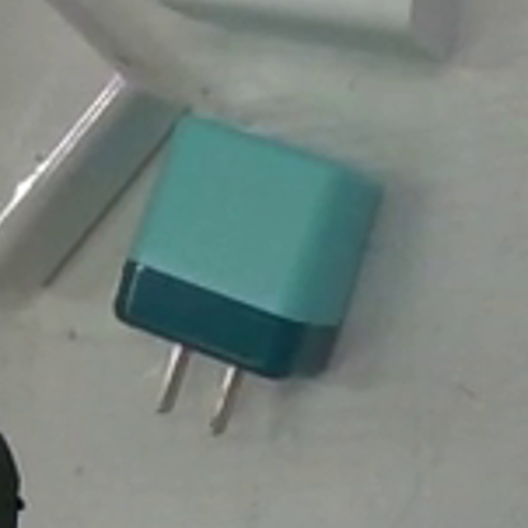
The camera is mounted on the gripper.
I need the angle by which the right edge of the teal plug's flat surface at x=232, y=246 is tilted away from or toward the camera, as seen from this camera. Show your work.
Normal (right, down, forward): x=-0.40, y=-0.08, z=-0.91
Result: 25 deg toward the camera

